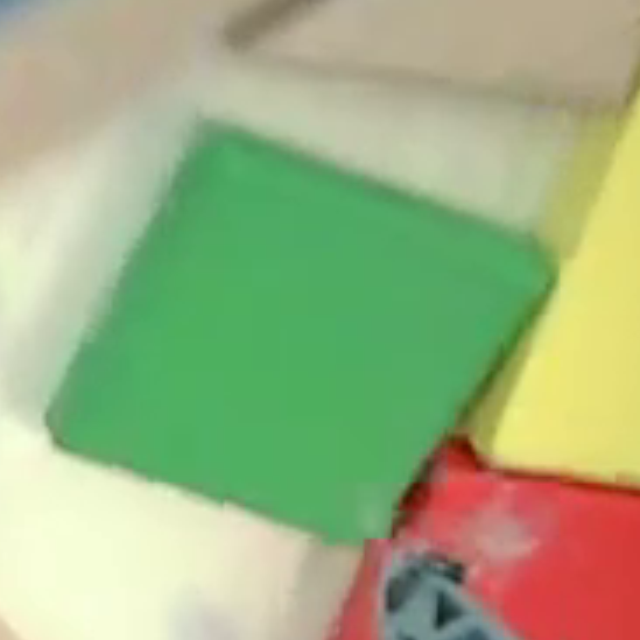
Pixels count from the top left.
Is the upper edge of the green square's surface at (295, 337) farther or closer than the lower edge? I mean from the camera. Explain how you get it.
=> Normal (right, down, forward): x=0.21, y=0.51, z=-0.83
Result: Closer.
